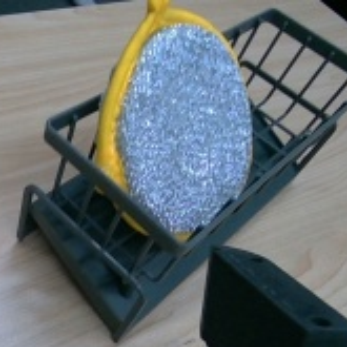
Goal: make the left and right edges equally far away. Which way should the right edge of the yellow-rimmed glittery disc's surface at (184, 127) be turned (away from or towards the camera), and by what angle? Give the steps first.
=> Normal (right, down, forward): (0.75, -0.05, -0.66)
Result: Turn it 50° towards the camera
